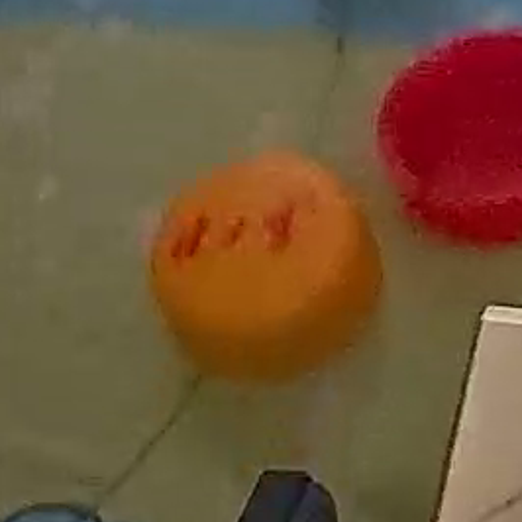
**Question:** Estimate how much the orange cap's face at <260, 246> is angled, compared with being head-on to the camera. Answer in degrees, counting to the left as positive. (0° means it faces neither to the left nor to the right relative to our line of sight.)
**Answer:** 21

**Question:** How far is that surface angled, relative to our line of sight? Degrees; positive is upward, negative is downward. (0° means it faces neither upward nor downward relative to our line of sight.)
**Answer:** 35

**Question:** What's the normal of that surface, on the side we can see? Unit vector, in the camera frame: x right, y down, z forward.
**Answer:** [-0.30, -0.53, -0.79]

